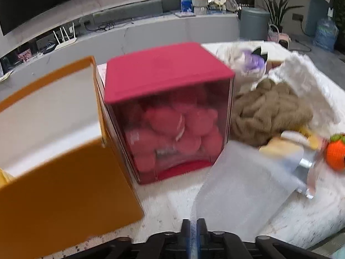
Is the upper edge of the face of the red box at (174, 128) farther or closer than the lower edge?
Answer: Closer
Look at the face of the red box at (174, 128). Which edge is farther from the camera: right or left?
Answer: The right edge
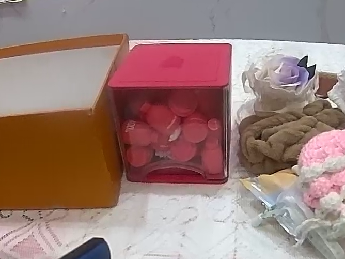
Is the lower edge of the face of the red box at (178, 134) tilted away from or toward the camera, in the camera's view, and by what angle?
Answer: 31° away from the camera
